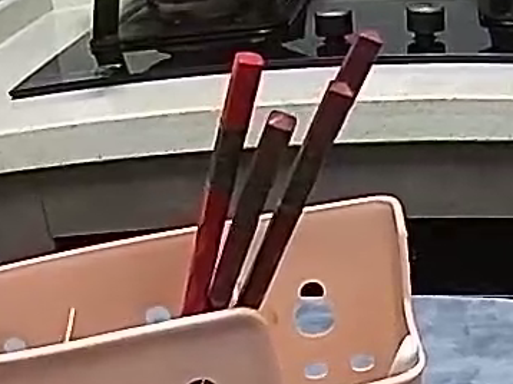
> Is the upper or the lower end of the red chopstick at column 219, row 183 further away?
The lower end.
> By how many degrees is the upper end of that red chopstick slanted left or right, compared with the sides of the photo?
13° right.
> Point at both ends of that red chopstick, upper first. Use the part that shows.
column 251, row 51 and column 192, row 315
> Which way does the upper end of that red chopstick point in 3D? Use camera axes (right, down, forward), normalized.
[0.20, -0.83, -0.52]
